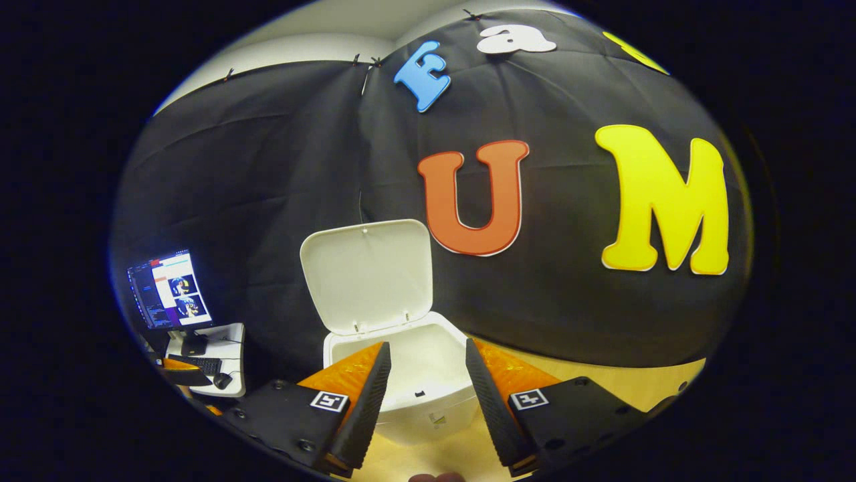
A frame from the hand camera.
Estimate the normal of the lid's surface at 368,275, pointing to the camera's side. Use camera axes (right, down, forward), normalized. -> (0.40, 0.24, -0.88)
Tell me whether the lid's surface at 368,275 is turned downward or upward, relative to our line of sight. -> downward
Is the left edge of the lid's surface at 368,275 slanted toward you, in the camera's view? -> yes
